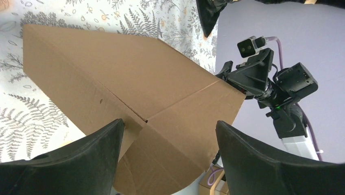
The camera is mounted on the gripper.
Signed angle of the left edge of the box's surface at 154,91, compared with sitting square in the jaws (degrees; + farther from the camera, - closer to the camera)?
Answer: -24
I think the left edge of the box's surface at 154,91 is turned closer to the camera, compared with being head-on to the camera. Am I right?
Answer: Yes
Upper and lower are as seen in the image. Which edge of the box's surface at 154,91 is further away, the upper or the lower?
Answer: The upper edge
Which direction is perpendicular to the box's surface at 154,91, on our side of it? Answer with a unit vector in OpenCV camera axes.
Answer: (0.41, -0.79, -0.46)
